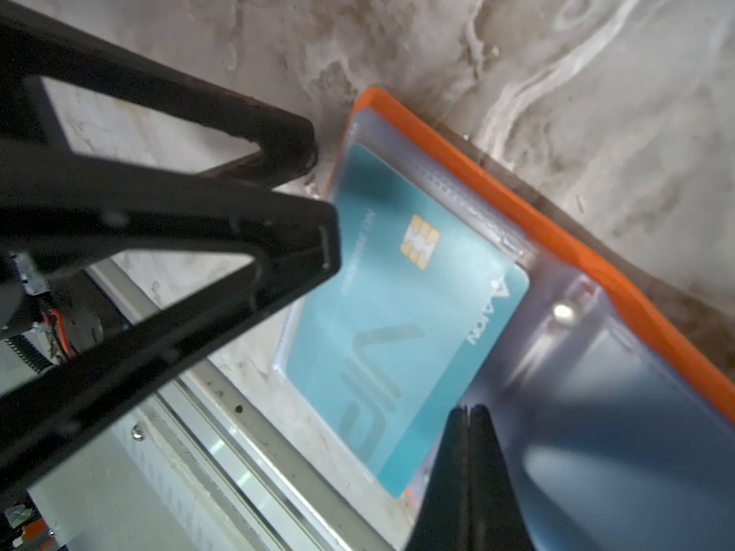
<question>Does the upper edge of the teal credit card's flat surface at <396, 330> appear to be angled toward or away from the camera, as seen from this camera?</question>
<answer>toward</answer>
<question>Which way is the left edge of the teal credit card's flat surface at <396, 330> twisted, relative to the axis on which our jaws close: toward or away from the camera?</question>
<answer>away</answer>
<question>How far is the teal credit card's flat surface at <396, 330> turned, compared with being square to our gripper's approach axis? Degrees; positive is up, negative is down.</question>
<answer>13</answer>
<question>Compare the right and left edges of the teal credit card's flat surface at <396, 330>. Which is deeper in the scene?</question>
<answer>left</answer>
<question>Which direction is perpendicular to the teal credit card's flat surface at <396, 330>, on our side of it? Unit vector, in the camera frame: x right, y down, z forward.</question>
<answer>[-0.64, 0.34, -0.69]</answer>
